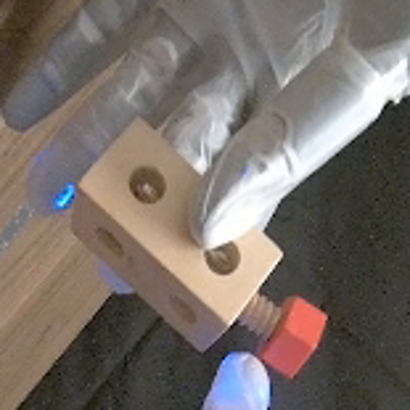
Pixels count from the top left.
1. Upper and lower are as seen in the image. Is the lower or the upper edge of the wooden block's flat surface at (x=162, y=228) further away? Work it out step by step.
Normal (right, down, forward): x=0.28, y=-0.49, z=-0.83
Result: upper
